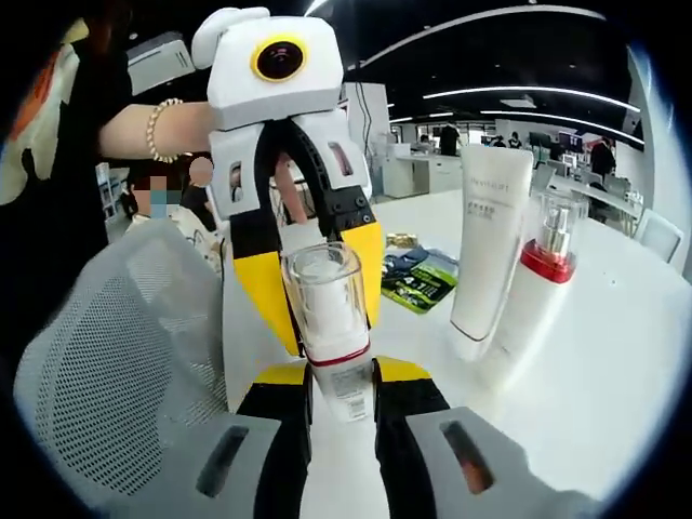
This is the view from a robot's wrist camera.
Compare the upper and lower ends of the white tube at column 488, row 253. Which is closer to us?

The upper end

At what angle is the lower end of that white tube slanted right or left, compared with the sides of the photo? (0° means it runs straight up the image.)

Left by 10 degrees

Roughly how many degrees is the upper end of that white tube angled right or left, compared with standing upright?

0 degrees

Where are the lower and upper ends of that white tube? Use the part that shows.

column 459, row 357 and column 496, row 146

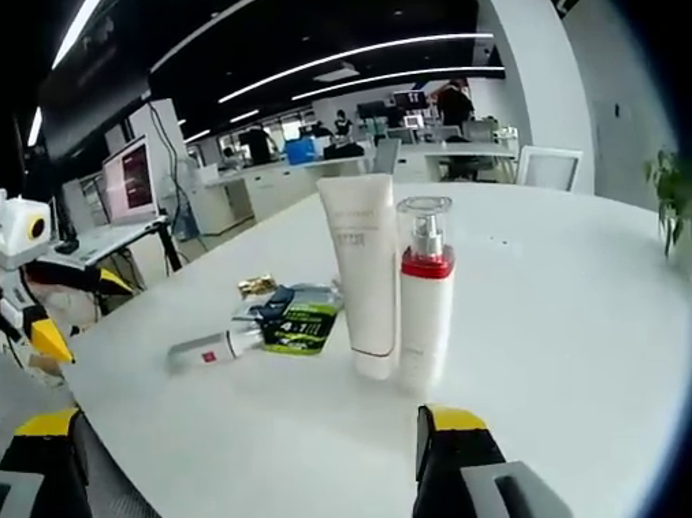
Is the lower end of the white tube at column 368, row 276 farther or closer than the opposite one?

Farther

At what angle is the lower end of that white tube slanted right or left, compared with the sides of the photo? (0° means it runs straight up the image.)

Right by 4 degrees

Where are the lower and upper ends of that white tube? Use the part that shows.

column 371, row 379 and column 355, row 173

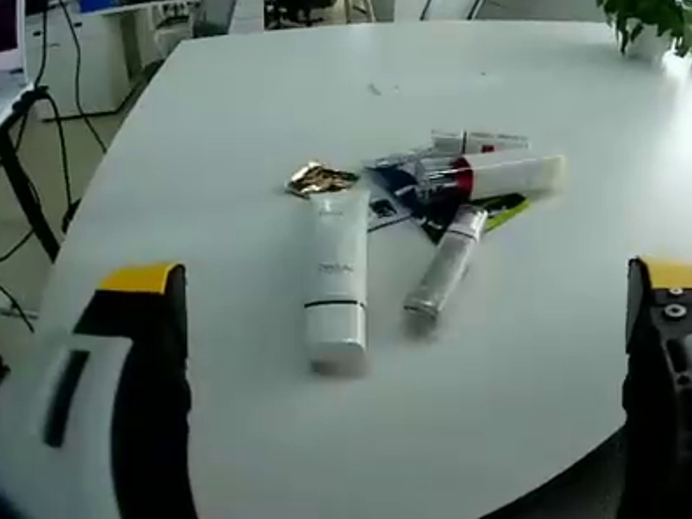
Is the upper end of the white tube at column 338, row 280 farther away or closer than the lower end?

Farther away

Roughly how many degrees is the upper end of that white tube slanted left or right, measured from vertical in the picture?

Right by 3 degrees

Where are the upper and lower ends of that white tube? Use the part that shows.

column 344, row 189 and column 335, row 371

